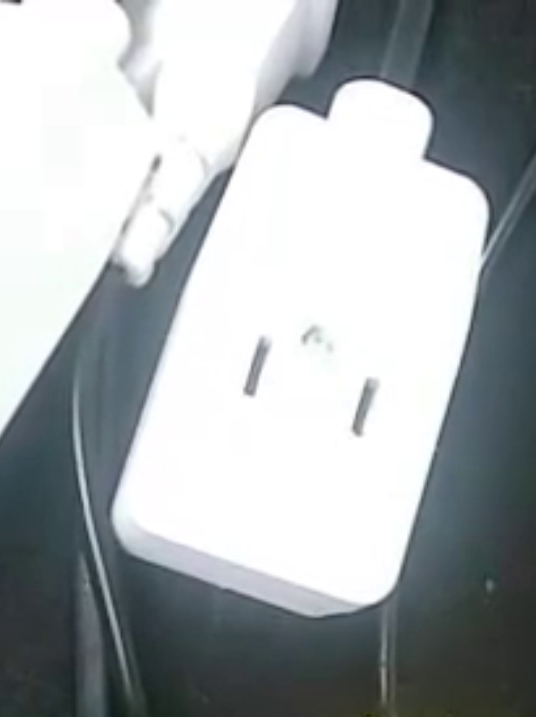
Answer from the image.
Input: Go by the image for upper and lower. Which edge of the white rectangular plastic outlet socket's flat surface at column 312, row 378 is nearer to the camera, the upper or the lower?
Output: Lower
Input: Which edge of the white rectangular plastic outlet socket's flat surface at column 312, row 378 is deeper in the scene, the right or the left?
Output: Right
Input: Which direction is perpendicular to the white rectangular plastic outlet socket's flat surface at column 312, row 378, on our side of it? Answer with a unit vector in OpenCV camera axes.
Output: x=0.21, y=-0.31, z=-0.93
